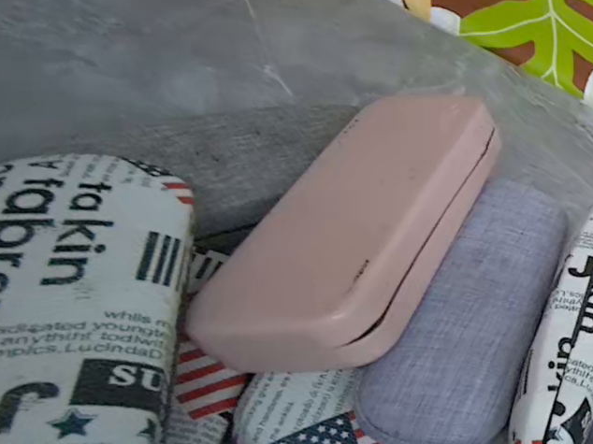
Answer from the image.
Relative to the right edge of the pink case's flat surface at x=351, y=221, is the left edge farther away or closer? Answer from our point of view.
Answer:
Farther away.
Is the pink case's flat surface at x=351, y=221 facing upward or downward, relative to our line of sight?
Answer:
Up.
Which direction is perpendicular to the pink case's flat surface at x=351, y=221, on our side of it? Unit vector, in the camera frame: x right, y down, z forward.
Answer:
(-0.41, -0.75, -0.51)
